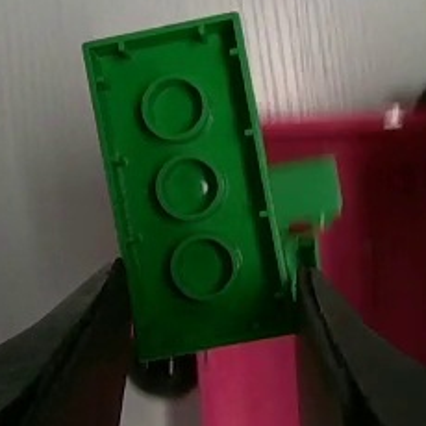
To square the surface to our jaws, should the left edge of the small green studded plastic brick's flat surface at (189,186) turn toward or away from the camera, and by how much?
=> Turn it 3° away from the camera.
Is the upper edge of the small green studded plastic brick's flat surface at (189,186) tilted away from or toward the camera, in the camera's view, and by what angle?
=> 2° away.
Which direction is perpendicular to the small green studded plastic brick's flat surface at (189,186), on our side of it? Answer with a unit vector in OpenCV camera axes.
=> [0.01, 0.00, -1.00]
